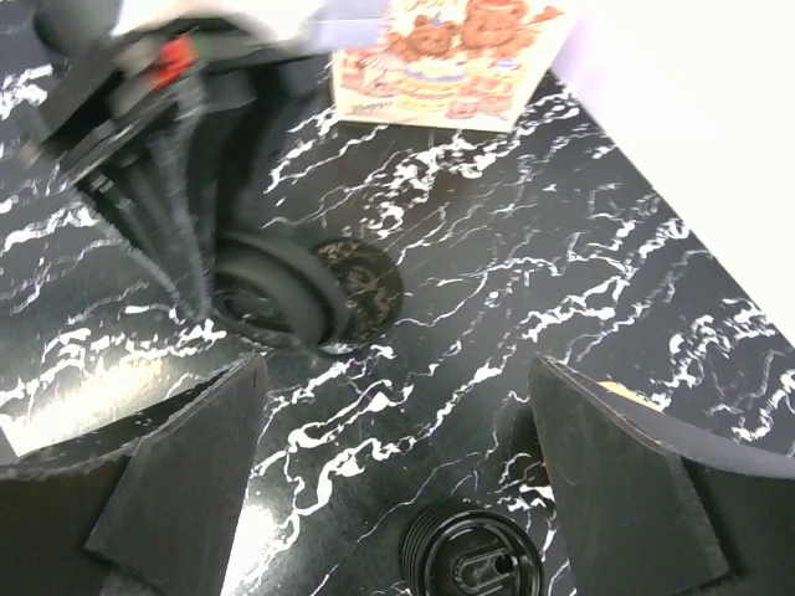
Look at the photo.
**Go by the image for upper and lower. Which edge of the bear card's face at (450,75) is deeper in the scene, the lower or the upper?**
the lower edge

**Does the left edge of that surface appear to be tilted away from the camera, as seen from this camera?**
no

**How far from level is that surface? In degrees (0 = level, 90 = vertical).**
90 degrees

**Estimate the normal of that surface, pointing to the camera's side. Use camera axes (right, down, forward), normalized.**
x=0.09, y=0.94, z=-0.33

